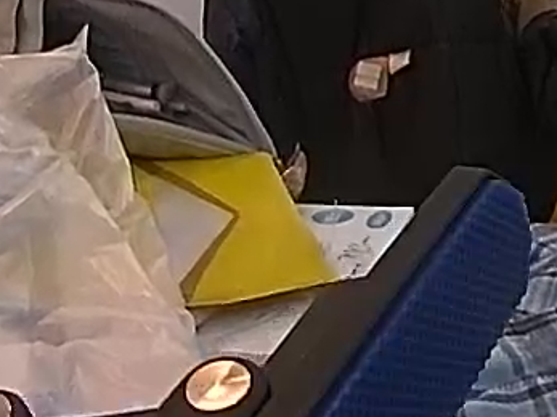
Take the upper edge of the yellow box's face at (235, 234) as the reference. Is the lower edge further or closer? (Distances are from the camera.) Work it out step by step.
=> Normal (right, down, forward): [-0.08, -0.92, -0.40]
Result: closer
